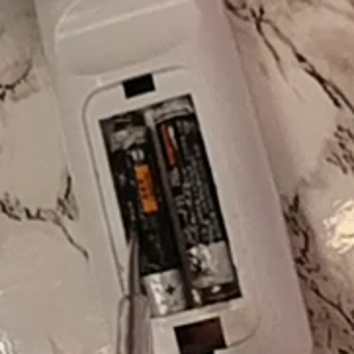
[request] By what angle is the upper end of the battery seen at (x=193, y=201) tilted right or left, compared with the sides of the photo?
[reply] 15° left
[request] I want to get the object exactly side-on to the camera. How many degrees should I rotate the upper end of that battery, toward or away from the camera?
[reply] turn it 6° toward the camera
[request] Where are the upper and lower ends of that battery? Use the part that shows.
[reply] (x=165, y=100) and (x=220, y=301)
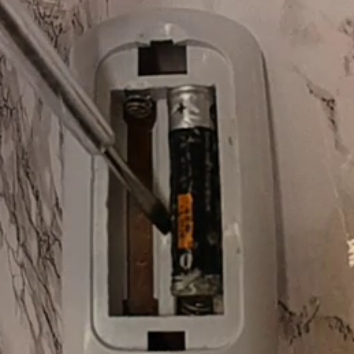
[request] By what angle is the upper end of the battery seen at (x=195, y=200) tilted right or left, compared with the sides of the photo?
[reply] 3° left
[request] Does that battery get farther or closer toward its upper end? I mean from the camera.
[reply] farther
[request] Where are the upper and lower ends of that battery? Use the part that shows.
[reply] (x=189, y=86) and (x=201, y=315)
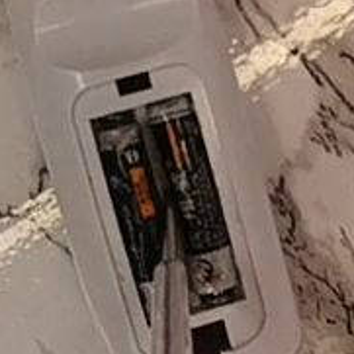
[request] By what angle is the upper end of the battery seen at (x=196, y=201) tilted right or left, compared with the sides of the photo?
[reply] 14° left
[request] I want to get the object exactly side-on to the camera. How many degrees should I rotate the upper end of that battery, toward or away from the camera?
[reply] turn it 8° away from the camera
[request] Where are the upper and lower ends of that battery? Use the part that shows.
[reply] (x=170, y=98) and (x=221, y=305)
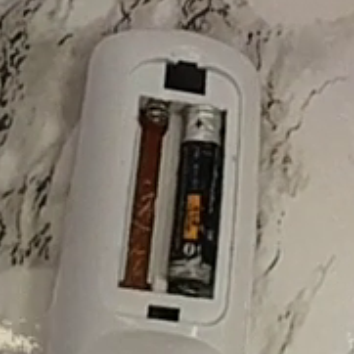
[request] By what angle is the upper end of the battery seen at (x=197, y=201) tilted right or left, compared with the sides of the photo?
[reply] 5° right
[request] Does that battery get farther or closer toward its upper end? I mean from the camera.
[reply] farther
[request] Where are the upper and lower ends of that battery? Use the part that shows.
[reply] (x=204, y=106) and (x=187, y=296)
